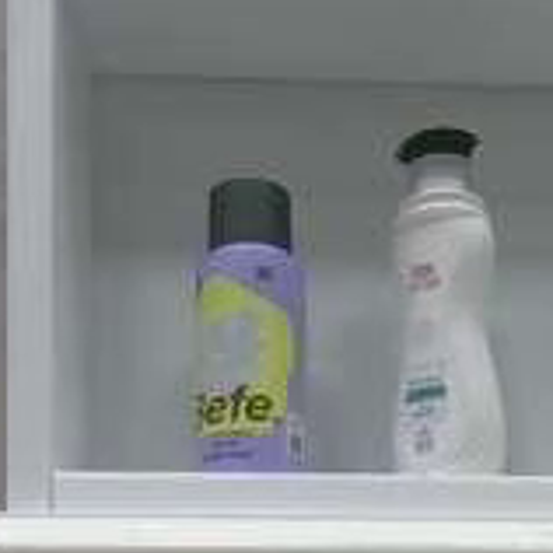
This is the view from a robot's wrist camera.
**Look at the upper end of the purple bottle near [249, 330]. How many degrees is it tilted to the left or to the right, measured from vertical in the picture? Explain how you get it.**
Ends: upper [250, 179]; lower [248, 472]
Result: 0°

